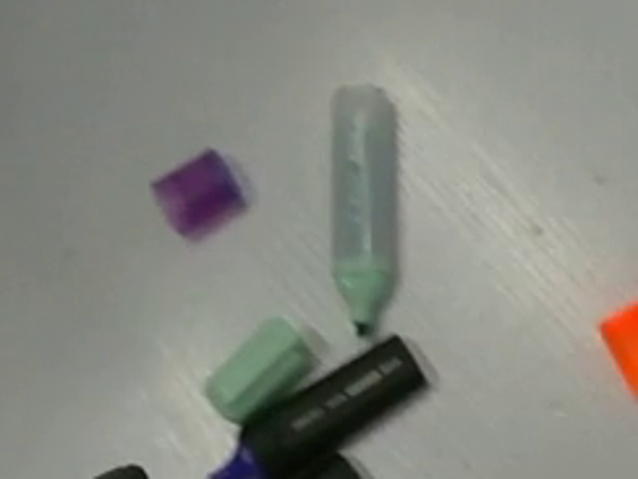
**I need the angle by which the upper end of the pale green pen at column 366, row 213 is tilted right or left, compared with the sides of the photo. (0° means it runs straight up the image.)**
0°

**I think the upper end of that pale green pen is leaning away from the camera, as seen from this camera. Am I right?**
Yes

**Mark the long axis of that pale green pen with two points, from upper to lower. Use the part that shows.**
column 366, row 87 and column 367, row 336

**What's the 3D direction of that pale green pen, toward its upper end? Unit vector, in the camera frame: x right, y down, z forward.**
[0.01, -0.95, 0.30]

